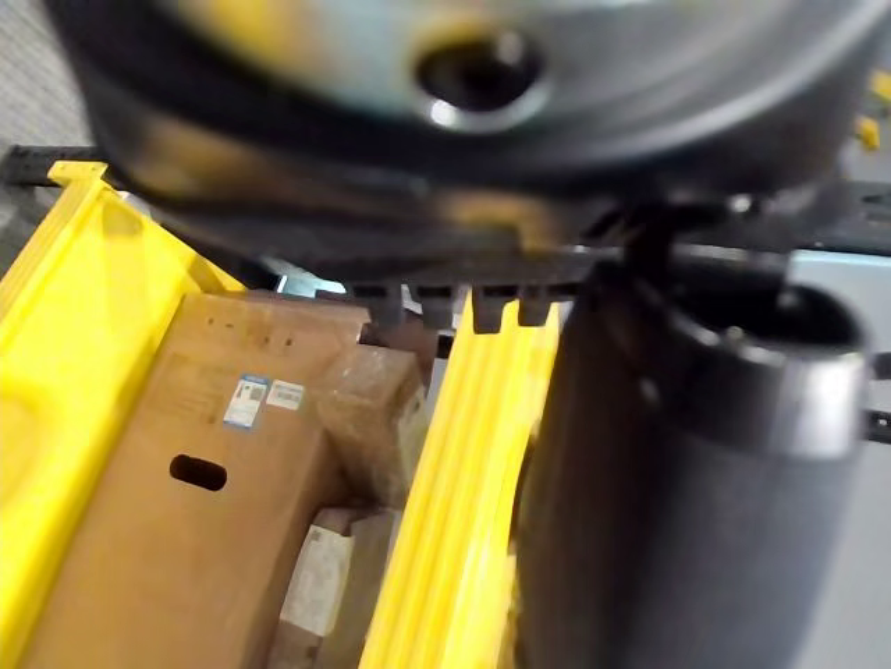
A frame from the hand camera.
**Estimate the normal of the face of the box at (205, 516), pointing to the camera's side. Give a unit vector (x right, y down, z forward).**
x=-0.33, y=-0.38, z=-0.87

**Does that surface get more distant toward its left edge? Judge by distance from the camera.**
Yes

